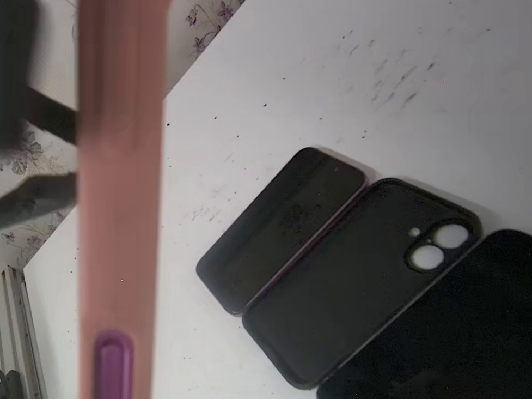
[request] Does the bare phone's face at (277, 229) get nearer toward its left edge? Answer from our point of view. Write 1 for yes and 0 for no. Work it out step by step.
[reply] Normal (right, down, forward): [-0.42, -0.50, -0.75]
Result: 0
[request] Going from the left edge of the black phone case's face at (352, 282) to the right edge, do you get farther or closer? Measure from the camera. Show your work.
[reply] Normal (right, down, forward): [-0.41, -0.51, -0.75]
Result: Closer
